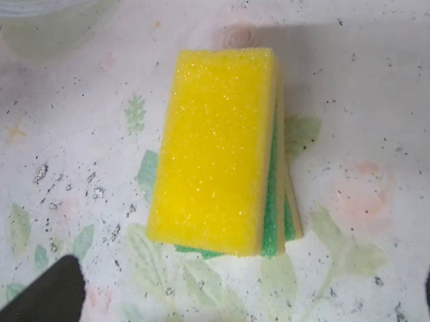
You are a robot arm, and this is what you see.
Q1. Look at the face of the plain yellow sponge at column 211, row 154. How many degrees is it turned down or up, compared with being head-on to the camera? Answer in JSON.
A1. {"direction": "up", "degrees": 9}

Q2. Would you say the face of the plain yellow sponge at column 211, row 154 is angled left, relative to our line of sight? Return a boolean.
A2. True

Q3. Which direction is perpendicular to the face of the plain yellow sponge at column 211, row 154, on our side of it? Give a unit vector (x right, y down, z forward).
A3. x=-0.41, y=-0.13, z=-0.90

